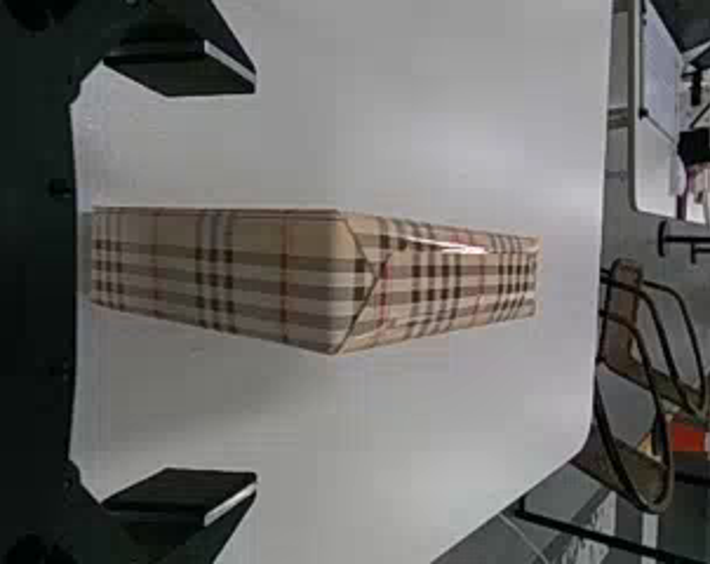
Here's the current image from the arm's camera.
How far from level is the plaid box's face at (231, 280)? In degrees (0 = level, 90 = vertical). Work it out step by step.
Normal (right, down, forward): (-0.69, 0.04, -0.72)
Up: (0.71, 0.06, -0.70)
Result: 89°

